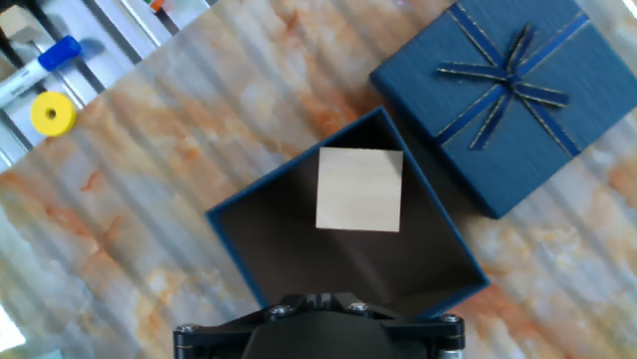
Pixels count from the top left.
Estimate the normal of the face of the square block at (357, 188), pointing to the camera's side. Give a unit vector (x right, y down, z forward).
[-0.04, 0.01, -1.00]
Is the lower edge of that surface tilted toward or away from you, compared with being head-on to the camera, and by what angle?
away by 2 degrees
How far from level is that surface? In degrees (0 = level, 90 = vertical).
1 degree
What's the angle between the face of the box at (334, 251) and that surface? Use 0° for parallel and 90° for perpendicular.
3 degrees
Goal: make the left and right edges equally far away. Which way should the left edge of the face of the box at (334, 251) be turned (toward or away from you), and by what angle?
0 degrees
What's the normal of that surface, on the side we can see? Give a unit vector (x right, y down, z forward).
[-0.04, 0.06, -1.00]
